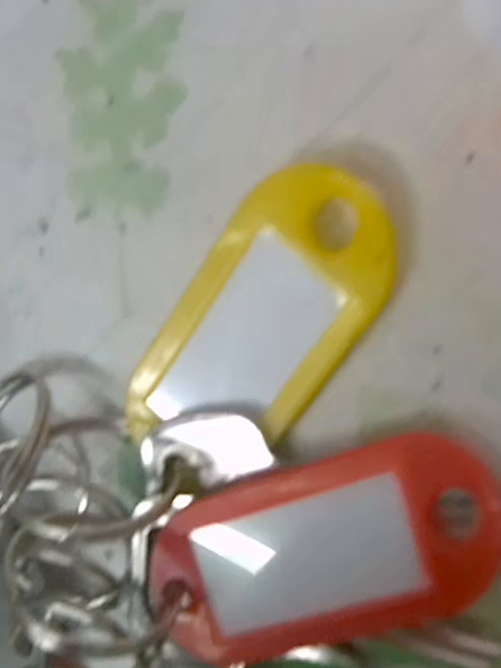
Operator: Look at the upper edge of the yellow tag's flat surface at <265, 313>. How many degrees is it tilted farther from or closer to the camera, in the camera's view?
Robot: 2° closer to the camera
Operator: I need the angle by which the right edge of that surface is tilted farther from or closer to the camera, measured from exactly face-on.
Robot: 25° closer to the camera
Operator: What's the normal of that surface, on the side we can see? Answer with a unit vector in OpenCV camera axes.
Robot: x=-0.44, y=0.06, z=-0.90
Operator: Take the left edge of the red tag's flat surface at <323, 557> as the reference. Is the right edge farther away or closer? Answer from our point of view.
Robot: closer
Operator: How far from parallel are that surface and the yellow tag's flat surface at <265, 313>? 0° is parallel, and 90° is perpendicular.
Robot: 6°
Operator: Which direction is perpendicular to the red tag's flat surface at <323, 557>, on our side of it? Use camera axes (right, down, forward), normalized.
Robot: x=-0.35, y=0.02, z=-0.94
